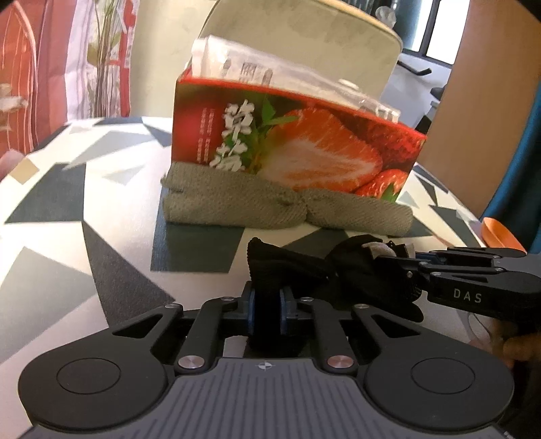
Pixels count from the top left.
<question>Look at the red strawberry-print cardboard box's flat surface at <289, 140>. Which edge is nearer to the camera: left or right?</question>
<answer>Left</answer>
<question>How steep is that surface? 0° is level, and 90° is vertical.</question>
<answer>89 deg</answer>
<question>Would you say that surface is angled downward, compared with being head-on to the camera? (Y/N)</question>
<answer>Y</answer>
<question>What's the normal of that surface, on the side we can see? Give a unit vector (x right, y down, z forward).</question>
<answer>[0.21, 0.62, -0.75]</answer>
